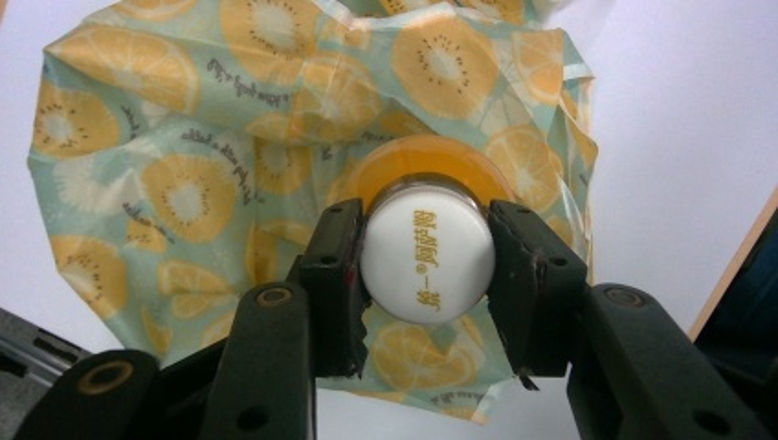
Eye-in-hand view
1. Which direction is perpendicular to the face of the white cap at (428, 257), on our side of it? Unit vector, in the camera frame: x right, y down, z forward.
(-0.06, 0.20, -0.98)
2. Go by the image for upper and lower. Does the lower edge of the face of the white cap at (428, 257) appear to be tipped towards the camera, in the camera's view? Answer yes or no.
No
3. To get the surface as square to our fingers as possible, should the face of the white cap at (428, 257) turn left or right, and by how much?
Turn it right by 4 degrees
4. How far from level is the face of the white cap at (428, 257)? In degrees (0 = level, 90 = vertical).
6 degrees
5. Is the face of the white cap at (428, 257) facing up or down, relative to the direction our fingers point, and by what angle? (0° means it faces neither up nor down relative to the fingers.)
Up by 6 degrees
